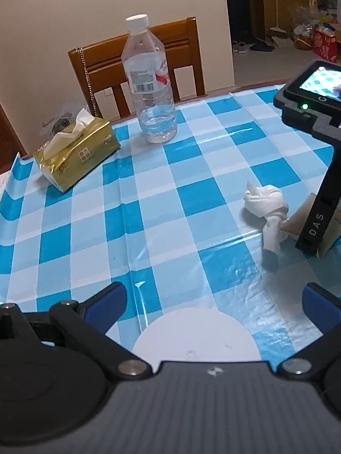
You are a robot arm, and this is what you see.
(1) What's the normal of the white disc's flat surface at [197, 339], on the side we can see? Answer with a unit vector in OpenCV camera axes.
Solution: (-0.21, -0.60, -0.78)
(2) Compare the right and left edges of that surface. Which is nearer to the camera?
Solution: Right.
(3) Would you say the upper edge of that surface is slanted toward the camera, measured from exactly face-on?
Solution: No.
